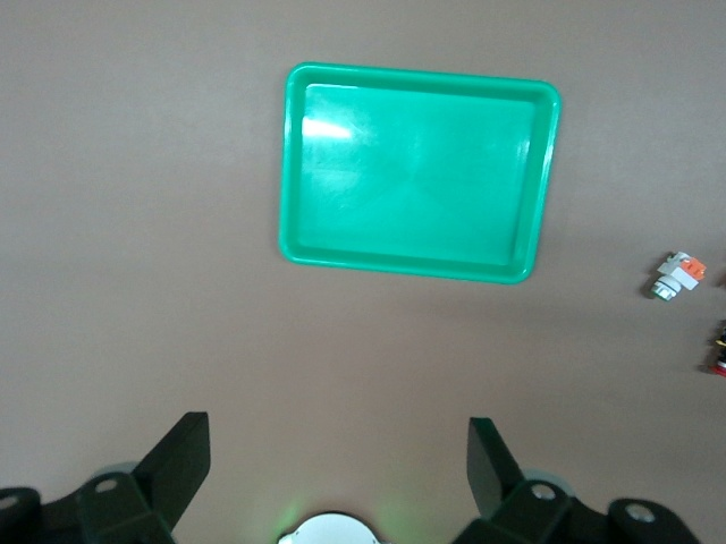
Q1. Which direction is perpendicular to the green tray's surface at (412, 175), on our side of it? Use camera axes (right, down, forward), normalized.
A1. (-0.06, 0.23, -0.97)

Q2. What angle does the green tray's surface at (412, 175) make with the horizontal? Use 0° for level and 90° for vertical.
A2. 0°

